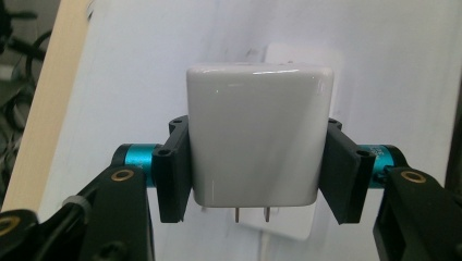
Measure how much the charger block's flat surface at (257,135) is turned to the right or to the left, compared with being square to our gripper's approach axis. left by 1°
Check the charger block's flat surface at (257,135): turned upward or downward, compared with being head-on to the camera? down
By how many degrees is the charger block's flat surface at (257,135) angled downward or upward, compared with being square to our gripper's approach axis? 0°
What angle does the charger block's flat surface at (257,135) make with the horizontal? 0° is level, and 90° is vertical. 27°
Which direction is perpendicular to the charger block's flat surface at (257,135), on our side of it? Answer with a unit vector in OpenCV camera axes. [-0.01, 0.30, -0.95]
